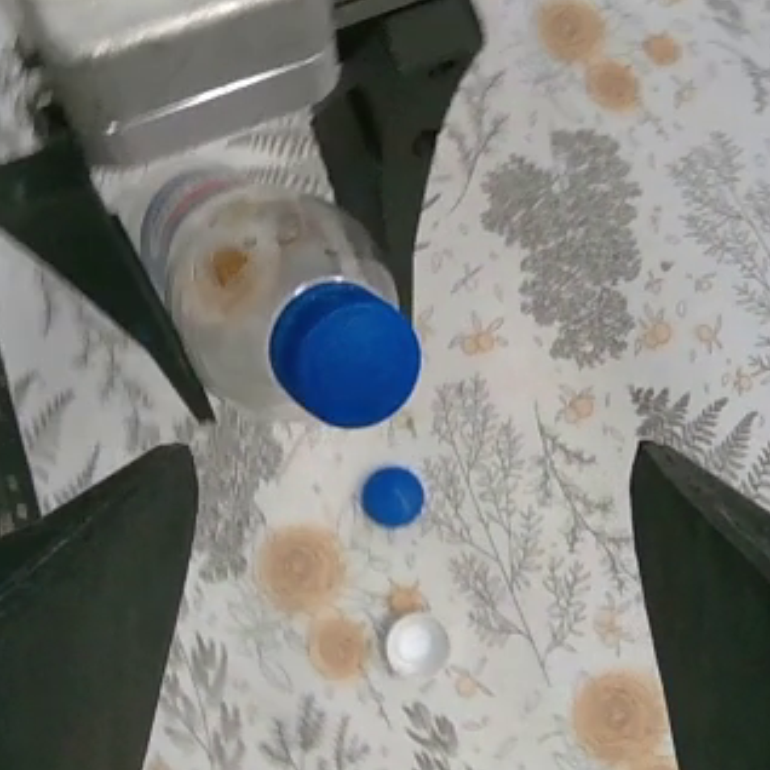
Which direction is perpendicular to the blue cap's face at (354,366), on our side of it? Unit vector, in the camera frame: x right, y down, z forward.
[0.30, 0.24, -0.92]
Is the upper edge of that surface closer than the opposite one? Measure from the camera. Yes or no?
yes
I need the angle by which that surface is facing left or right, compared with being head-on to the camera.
16 degrees right
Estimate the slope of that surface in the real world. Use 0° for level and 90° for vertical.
26 degrees
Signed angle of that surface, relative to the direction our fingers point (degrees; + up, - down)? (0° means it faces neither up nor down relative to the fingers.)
38
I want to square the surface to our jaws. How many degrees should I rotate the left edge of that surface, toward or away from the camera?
turn it 20 degrees away from the camera
